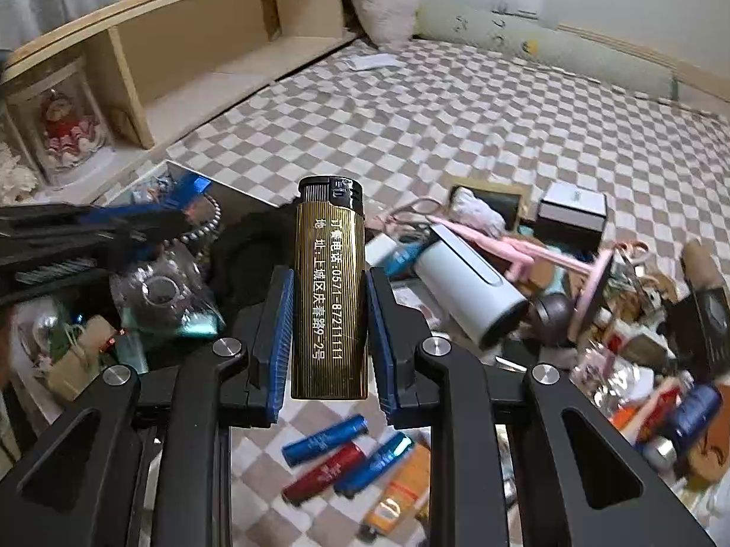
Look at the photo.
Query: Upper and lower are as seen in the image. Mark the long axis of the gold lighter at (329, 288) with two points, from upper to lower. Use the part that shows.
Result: (330, 176) and (328, 400)
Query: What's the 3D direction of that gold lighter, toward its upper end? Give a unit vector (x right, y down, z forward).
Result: x=-0.02, y=-0.97, z=0.24
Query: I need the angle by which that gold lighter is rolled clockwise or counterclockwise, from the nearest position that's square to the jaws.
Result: CW by 1°
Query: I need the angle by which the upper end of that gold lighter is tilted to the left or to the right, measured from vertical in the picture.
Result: right by 1°
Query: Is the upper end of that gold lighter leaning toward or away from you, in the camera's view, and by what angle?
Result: away by 13°
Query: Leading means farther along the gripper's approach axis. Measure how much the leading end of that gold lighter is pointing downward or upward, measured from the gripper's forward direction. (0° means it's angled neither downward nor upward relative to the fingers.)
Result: up by 47°
